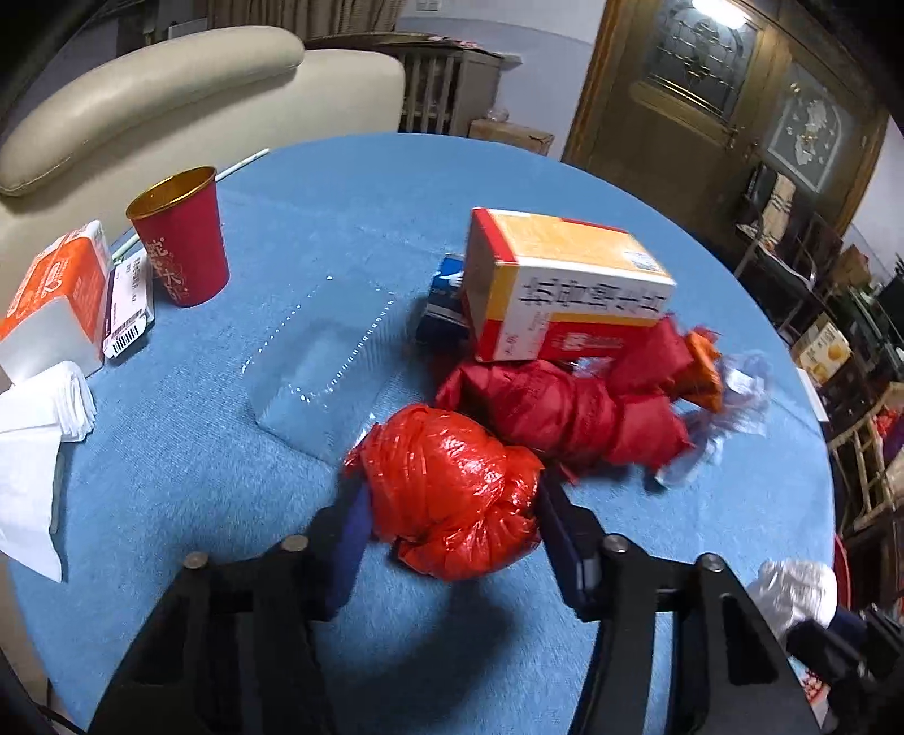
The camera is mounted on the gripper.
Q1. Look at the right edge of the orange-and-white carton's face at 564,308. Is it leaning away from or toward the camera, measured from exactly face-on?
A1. Away.

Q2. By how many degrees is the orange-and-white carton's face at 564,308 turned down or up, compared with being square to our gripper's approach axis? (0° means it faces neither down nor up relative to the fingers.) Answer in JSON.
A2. {"direction": "down", "degrees": 33}

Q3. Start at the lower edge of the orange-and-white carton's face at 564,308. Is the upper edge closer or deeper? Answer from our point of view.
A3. Closer.

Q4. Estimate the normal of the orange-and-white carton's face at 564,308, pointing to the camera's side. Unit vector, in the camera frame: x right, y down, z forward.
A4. x=0.13, y=0.70, z=-0.70

